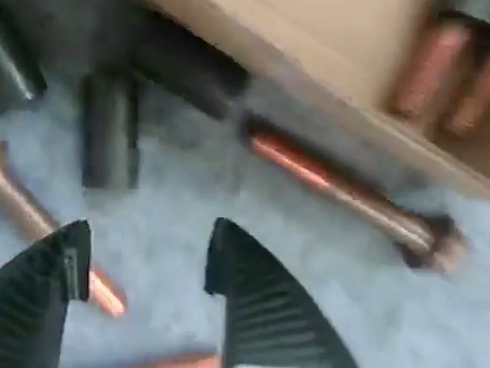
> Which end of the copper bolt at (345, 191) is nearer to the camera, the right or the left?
the left end
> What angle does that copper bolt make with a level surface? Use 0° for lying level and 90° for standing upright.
4 degrees
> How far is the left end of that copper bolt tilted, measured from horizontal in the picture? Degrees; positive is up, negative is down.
32
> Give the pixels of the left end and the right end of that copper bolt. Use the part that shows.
(248, 130) and (460, 263)
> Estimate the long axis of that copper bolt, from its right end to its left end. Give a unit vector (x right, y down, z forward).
x=-0.83, y=-0.53, z=-0.16
